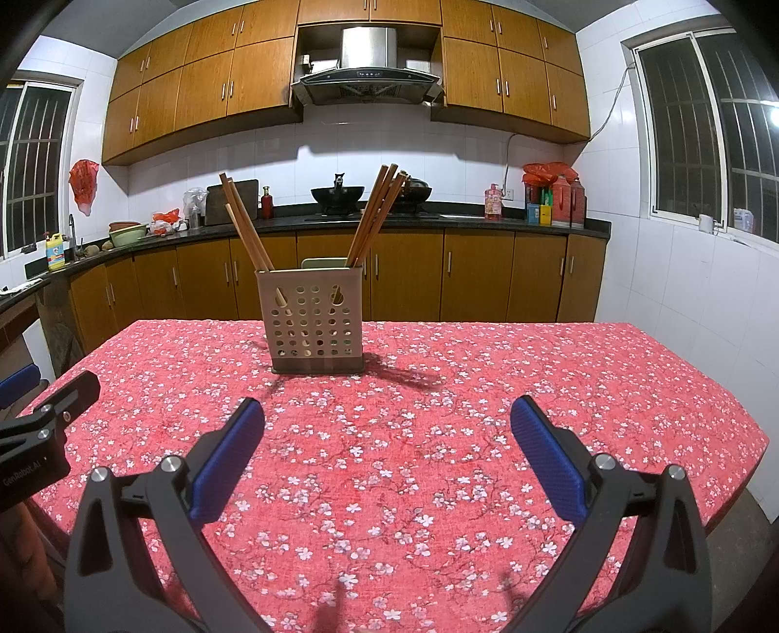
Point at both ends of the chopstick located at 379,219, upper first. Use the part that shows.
404,171 and 356,267
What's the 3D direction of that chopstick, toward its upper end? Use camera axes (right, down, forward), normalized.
(0.43, -0.72, -0.55)
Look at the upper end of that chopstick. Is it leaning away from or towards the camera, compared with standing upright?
towards
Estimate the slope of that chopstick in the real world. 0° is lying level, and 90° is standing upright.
61°
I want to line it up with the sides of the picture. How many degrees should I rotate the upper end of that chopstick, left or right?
turn it 27° left
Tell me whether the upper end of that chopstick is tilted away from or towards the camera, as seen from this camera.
towards
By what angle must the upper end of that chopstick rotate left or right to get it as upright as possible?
turn it 25° left
